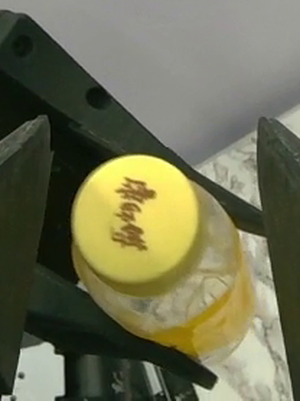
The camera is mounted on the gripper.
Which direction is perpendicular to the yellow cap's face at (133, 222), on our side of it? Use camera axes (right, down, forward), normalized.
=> [-0.13, -0.25, -0.96]
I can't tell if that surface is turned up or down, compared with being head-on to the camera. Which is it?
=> up
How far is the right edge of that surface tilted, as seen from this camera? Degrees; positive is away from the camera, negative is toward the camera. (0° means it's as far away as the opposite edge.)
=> -9
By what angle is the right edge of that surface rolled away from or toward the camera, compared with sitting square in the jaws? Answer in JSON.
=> {"direction": "toward", "degrees": 4}
